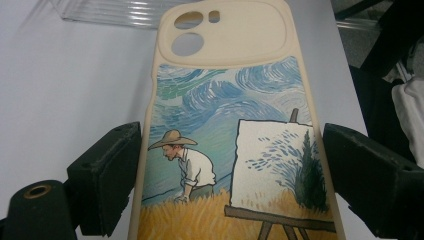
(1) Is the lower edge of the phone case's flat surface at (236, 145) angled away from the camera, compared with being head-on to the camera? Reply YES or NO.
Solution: NO
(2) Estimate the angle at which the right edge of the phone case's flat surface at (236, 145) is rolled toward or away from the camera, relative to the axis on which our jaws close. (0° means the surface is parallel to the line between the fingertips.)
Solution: Toward by 1°
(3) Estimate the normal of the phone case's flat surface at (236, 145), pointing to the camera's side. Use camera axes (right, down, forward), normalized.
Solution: (-0.01, -0.44, -0.90)
